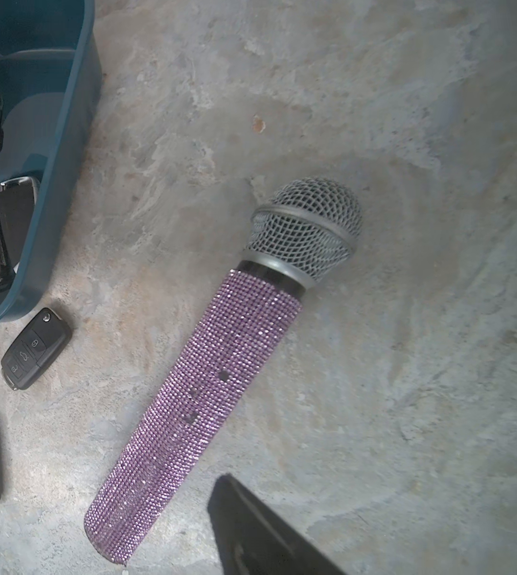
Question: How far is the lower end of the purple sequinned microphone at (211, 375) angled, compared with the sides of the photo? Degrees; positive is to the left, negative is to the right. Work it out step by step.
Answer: Ends: lower (98, 551); upper (335, 181)
Result: 33

